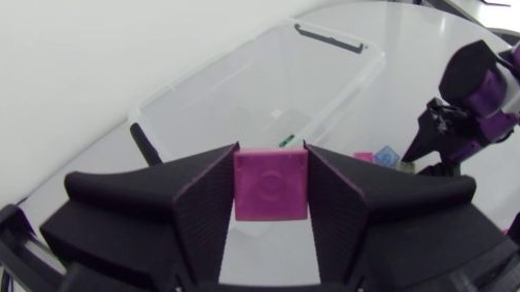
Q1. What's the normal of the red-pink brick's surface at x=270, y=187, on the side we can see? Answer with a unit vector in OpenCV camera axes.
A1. (-0.07, 0.17, -0.98)

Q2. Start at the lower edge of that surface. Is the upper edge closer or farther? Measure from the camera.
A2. Closer

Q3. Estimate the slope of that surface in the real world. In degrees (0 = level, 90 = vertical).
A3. 46 degrees

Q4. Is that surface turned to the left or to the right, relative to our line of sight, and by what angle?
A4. To the left by 1 degree

